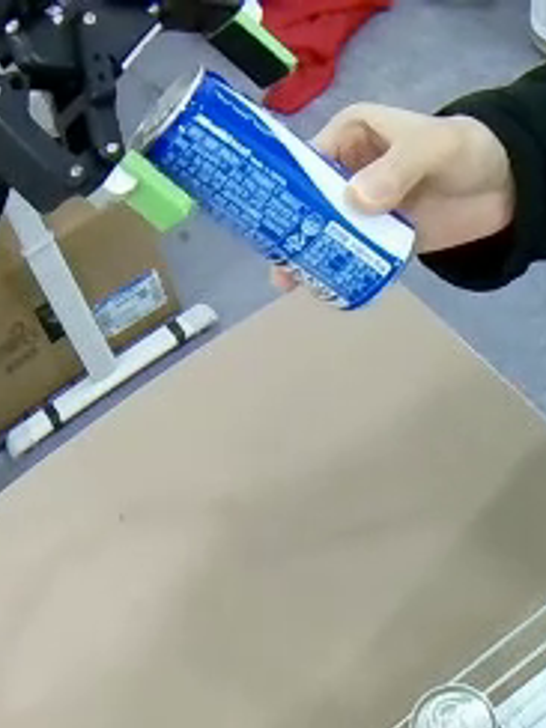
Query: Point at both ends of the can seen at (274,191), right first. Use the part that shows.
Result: (385,287) and (162,98)
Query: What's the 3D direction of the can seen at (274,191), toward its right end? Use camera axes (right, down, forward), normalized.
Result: (0.75, 0.57, 0.34)
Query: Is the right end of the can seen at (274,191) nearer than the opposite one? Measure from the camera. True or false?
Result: False.
